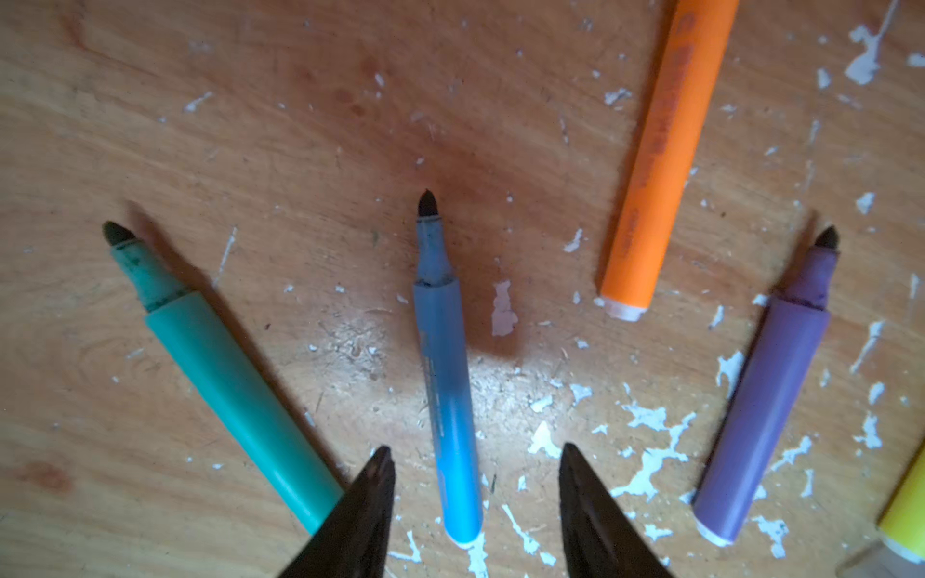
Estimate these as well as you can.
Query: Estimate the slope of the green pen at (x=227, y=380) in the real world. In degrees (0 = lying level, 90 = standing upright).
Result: 1 degree.
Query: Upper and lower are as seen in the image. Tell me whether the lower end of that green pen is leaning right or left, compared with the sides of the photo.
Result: Right.
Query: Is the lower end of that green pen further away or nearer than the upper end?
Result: Further away.
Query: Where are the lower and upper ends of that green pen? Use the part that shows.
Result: (x=329, y=516) and (x=109, y=221)
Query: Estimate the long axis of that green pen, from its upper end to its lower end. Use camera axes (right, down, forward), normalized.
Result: [0.46, 0.85, 0.25]
